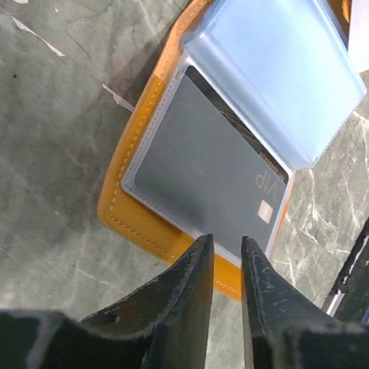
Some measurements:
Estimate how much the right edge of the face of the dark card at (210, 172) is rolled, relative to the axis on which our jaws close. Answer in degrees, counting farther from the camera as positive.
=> 49
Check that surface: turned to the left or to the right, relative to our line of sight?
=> Right
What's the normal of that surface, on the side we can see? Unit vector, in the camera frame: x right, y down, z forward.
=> [0.66, -0.03, -0.75]
